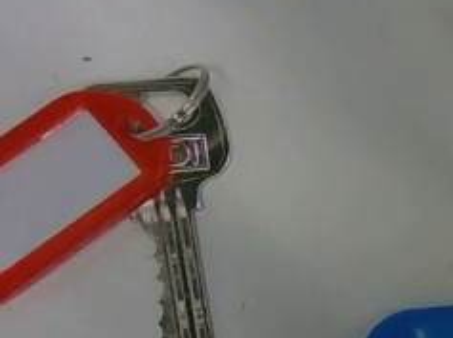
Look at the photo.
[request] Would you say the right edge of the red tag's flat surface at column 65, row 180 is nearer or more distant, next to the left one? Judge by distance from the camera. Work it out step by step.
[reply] Normal (right, down, forward): [-0.27, -0.16, -0.95]
Result: Nearer
